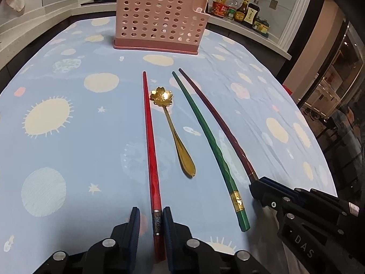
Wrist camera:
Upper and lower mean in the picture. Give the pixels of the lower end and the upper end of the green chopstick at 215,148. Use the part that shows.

246,231 and 172,71

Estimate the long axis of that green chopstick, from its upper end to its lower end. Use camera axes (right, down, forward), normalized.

[0.31, 0.78, -0.54]

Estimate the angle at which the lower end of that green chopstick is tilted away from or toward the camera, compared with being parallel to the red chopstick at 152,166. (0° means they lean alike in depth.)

away by 5°

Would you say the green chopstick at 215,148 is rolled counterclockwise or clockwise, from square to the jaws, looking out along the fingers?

counterclockwise

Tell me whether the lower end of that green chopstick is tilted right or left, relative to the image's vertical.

right

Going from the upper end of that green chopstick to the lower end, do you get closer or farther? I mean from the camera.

closer

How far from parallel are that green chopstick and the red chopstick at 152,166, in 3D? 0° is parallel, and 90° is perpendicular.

9°

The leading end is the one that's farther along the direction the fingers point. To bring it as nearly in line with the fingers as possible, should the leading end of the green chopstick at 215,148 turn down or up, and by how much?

turn it down by 48°

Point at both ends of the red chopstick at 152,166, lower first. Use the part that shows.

160,262 and 144,71

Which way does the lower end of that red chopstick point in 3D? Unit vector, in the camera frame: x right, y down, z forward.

[0.17, 0.78, -0.60]

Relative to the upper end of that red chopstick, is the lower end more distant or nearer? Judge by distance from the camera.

nearer

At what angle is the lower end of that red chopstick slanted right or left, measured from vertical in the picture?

right by 5°

